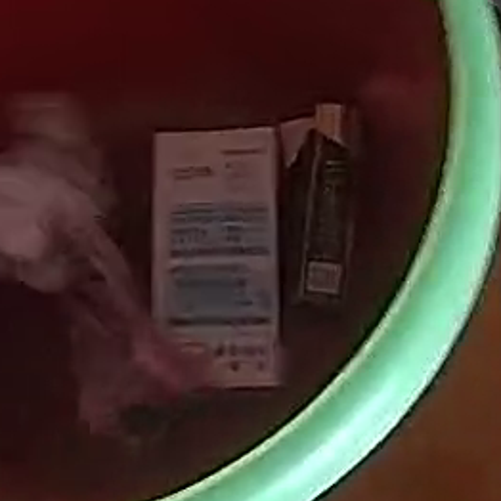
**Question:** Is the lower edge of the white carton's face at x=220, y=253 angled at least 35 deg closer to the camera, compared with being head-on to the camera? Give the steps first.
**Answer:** Normal (right, down, forward): x=-0.09, y=-0.23, z=-0.97
Result: No

